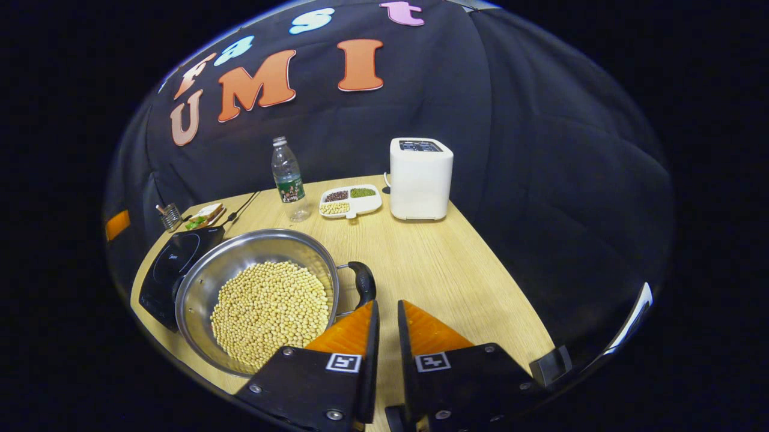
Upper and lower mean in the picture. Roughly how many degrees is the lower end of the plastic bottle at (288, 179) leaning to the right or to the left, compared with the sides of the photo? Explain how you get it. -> Ends: lower (301, 220); upper (278, 137)
Result: 15° to the right
